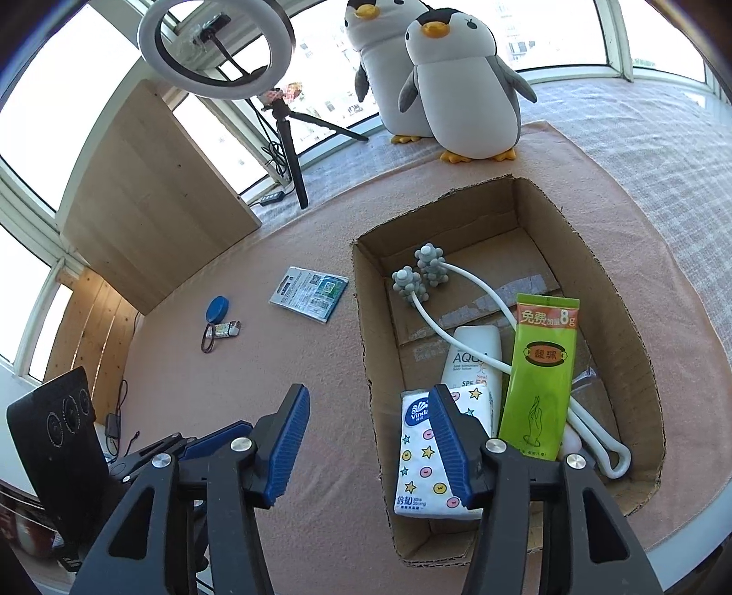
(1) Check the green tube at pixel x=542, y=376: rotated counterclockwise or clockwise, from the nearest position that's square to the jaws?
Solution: clockwise
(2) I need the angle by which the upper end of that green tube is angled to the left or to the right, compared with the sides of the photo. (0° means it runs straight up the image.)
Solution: to the right by 12 deg
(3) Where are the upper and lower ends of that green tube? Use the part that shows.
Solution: x=554, y=295 and x=520, y=455
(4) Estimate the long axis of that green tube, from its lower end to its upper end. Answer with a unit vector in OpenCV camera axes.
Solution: x=0.28, y=-0.93, z=0.22
